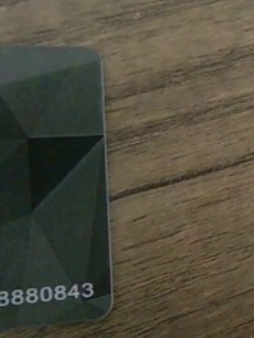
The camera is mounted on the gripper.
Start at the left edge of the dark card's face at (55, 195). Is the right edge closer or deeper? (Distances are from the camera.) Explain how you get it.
Normal (right, down, forward): [-0.25, -0.25, -0.94]
Result: closer

